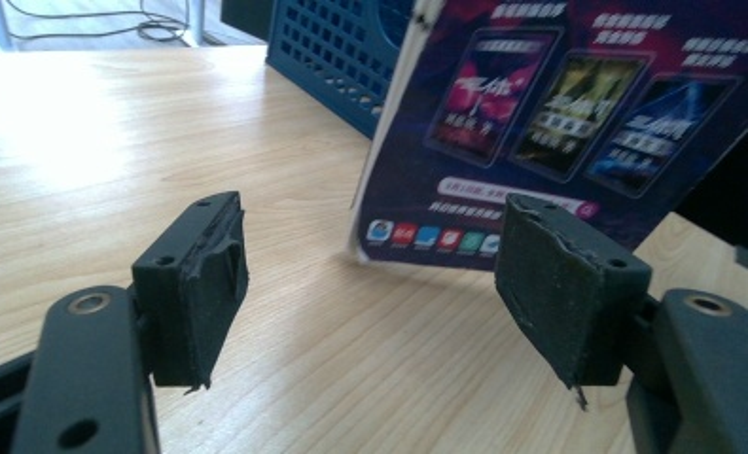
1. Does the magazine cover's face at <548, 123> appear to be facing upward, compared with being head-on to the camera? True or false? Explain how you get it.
Normal (right, down, forward): x=-0.01, y=0.59, z=-0.81
Result: False
